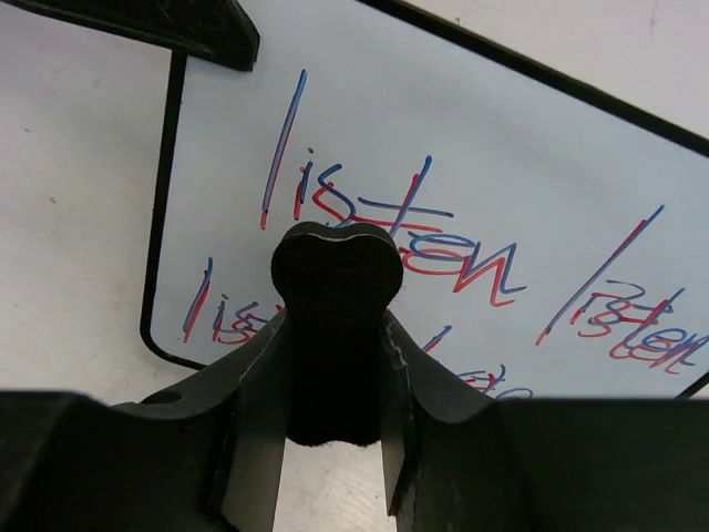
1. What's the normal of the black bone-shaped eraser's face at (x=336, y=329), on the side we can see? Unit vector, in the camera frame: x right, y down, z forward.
[0.02, 0.22, -0.97]
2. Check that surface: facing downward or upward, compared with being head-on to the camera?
down
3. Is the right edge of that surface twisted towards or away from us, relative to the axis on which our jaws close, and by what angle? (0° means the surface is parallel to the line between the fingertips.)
away by 1 degree
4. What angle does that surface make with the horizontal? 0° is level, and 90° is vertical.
21 degrees
